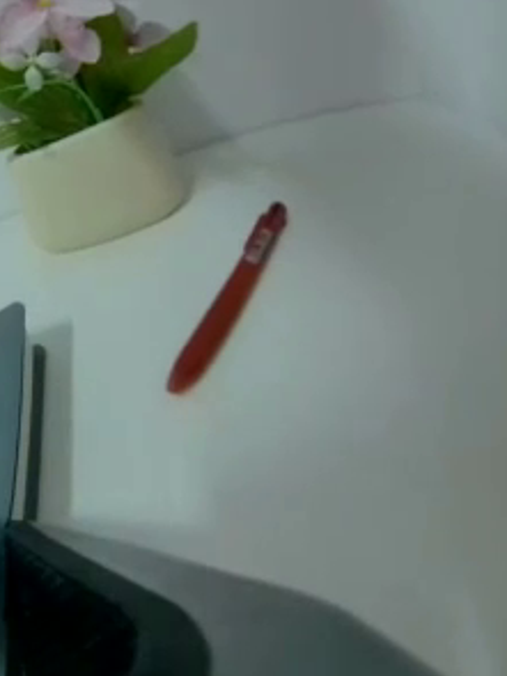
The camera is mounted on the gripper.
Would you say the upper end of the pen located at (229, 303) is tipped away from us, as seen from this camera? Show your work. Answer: Ends: upper (280, 202); lower (173, 394)
Axis, lower to upper (right, down, forward): [0.33, -0.68, 0.65]
Result: yep
